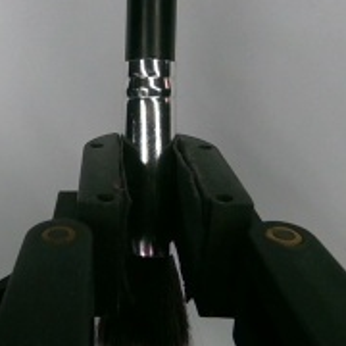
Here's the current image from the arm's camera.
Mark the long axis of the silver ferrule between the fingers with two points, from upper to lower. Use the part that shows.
(149, 60) and (149, 256)
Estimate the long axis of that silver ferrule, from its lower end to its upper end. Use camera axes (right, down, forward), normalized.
[0.01, -0.97, -0.23]
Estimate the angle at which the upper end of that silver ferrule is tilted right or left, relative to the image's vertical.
0 degrees
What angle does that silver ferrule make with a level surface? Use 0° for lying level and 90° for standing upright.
8 degrees
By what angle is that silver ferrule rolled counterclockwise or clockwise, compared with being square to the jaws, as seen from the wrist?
1 degree counterclockwise
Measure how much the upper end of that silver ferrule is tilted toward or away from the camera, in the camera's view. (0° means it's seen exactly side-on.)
12 degrees toward the camera
